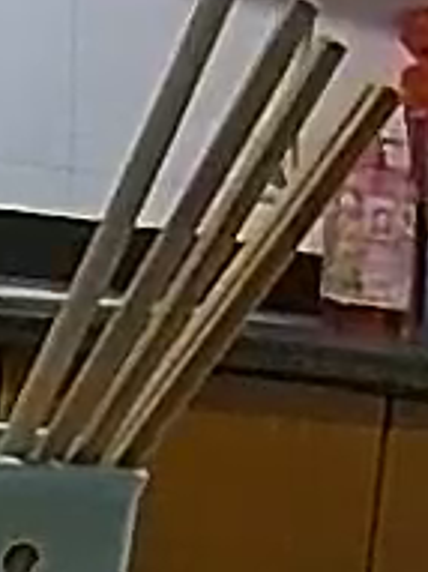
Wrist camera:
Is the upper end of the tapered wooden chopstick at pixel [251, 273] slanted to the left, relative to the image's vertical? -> No
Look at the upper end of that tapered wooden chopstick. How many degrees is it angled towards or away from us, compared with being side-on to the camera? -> Towards by 6 degrees
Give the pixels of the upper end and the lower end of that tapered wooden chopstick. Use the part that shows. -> [385, 81] and [112, 467]
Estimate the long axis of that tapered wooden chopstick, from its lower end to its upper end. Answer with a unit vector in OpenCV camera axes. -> (0.59, -0.80, -0.11)
